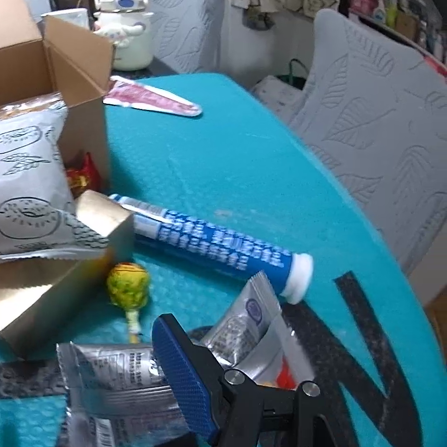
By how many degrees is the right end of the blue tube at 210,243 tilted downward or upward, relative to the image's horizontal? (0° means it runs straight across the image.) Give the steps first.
Ends: right 310,282; left 106,208
Result: 20 degrees down.
